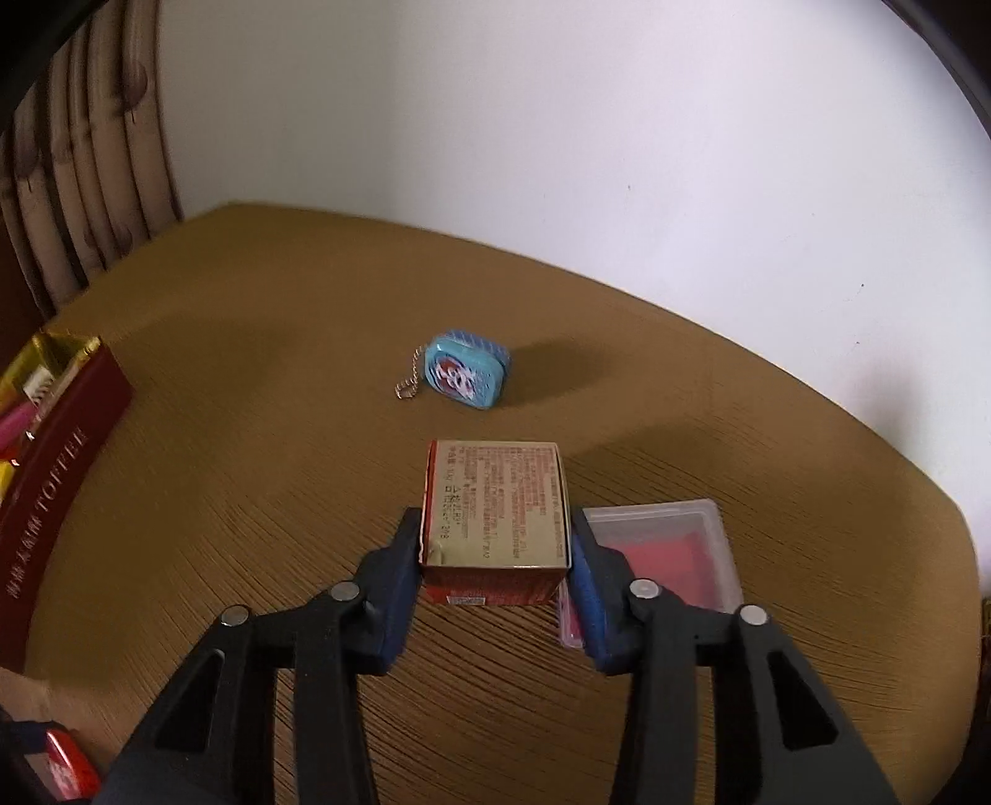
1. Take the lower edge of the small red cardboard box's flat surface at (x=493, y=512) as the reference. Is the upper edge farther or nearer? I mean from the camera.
Farther
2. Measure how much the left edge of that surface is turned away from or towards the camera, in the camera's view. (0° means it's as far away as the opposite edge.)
Towards by 1 degree
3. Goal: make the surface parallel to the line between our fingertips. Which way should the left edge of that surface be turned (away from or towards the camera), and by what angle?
Turn it away from the camera by 1 degree
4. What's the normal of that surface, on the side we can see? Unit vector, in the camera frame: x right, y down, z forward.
x=0.02, y=-0.64, z=-0.77
